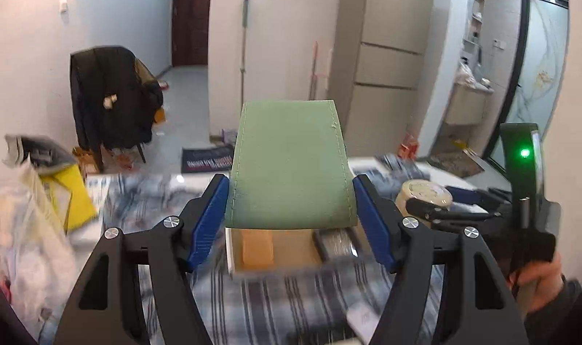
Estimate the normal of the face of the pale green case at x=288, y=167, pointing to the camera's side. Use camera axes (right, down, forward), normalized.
(-0.03, -0.46, -0.89)
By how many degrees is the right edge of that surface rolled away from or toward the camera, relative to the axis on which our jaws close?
2 degrees toward
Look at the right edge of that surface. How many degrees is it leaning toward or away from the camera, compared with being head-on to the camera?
2 degrees toward
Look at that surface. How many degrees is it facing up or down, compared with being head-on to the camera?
29 degrees up
